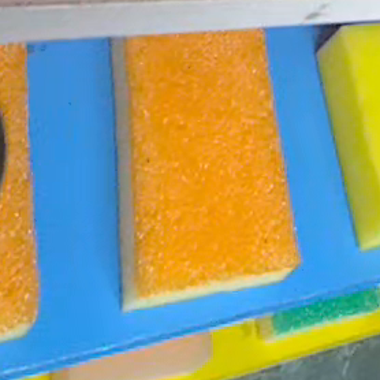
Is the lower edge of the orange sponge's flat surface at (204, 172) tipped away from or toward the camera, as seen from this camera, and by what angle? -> toward by 19 degrees
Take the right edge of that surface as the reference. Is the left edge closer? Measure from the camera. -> yes
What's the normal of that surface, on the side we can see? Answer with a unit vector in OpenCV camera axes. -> x=0.37, y=-0.30, z=-0.88
